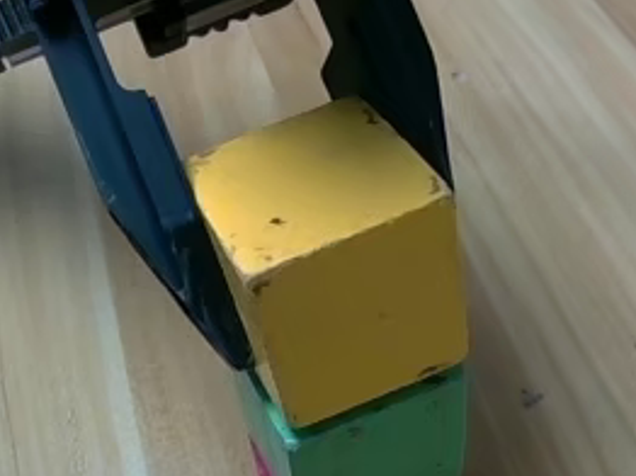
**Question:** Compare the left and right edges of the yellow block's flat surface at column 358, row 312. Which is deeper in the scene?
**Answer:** Right

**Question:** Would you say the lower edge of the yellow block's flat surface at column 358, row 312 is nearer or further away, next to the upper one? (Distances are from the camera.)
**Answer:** Further away

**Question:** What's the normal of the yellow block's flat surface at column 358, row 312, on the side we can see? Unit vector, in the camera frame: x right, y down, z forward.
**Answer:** x=0.34, y=0.40, z=-0.85

